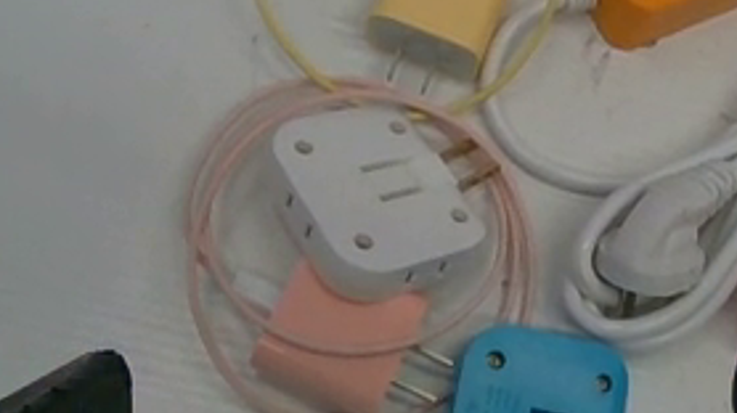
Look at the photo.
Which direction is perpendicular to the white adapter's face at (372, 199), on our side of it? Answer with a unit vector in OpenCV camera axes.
[0.22, -0.61, -0.76]
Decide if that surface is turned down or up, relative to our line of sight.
up
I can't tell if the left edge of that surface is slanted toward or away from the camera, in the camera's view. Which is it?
toward
